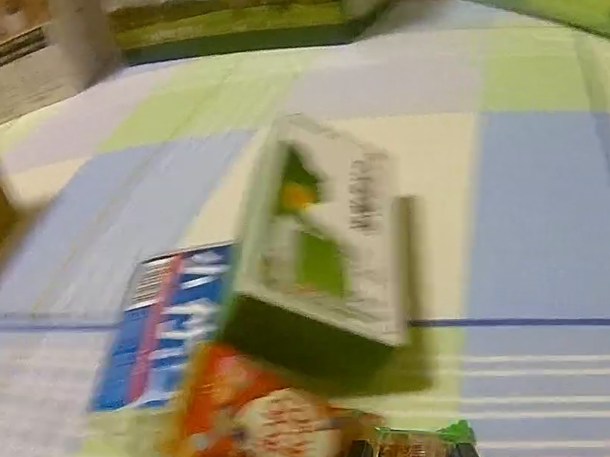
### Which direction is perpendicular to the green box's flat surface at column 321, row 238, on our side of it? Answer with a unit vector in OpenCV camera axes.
(0.41, -0.68, -0.61)

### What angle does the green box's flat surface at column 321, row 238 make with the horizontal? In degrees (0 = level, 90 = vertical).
38°

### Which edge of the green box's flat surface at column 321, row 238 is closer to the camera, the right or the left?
left

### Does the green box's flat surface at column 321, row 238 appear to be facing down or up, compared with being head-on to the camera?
up

